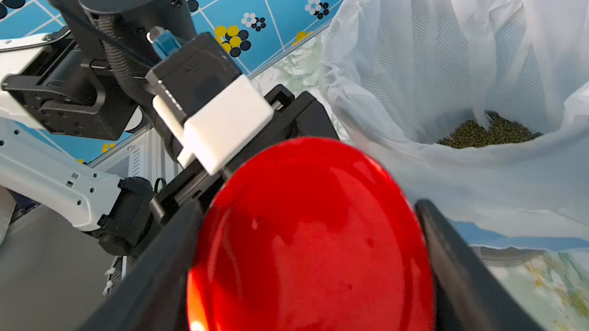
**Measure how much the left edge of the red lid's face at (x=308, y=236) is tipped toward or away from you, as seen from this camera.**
away by 4°

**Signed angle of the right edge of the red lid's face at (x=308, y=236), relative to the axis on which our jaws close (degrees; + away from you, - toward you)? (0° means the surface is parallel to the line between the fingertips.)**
-5

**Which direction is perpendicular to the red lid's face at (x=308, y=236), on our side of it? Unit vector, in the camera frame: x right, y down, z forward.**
[-0.10, -0.03, -0.99]

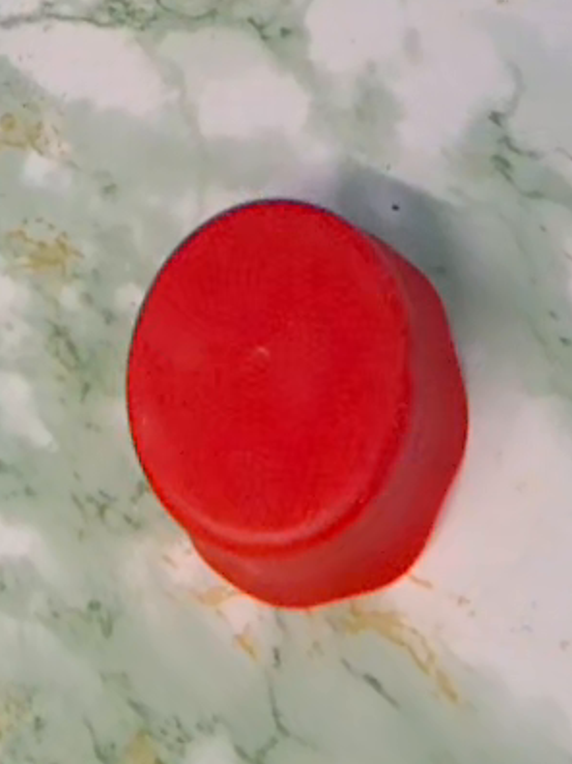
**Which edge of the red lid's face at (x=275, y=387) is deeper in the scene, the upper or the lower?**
upper

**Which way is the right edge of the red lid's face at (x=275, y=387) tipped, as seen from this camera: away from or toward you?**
toward

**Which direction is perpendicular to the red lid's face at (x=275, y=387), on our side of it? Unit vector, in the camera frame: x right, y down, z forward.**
[-0.27, -0.23, -0.94]

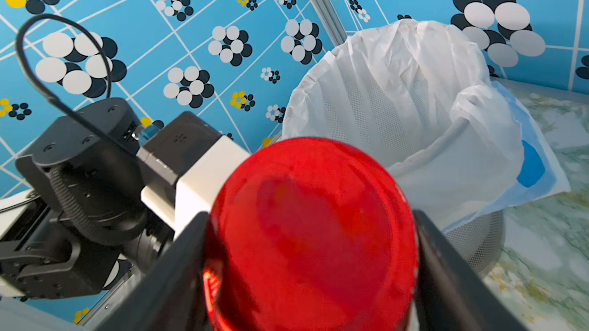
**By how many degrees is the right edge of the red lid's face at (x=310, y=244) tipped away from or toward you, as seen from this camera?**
toward by 3°

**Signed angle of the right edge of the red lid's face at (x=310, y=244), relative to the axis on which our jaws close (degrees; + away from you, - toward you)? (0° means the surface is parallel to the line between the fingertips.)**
-5

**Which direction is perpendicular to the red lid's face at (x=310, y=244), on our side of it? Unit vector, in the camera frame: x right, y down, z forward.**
[-0.10, -0.29, -0.95]

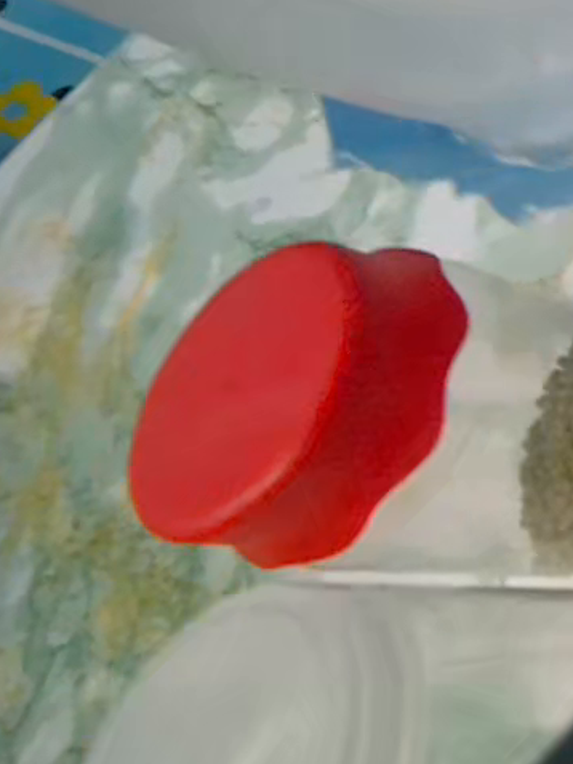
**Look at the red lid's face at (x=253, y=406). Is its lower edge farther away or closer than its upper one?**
closer

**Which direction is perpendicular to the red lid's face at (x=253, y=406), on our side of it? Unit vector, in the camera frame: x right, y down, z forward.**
[-0.76, -0.26, -0.60]

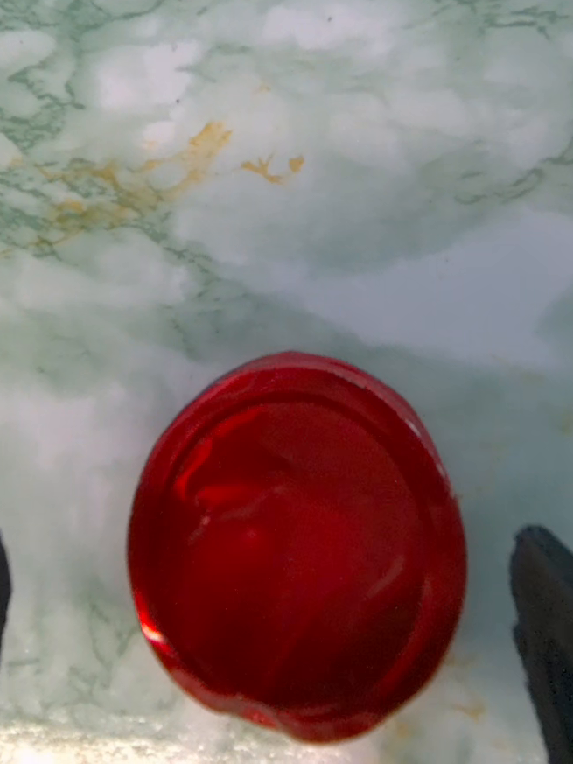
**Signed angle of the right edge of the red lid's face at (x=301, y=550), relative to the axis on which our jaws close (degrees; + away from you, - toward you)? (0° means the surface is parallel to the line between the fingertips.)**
-7

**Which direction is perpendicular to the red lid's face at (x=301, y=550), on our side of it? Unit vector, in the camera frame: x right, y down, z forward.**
[-0.05, 0.07, -1.00]

